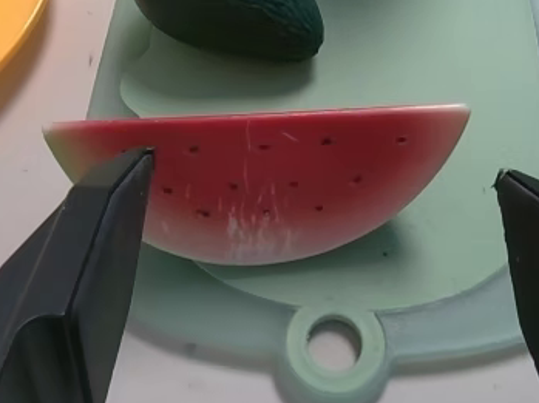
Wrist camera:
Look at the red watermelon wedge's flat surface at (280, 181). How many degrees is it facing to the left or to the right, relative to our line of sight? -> To the right by 5°
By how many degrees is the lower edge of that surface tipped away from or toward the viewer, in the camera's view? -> Away from the viewer by 38°
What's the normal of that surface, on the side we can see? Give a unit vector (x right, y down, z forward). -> [0.06, 0.64, -0.76]
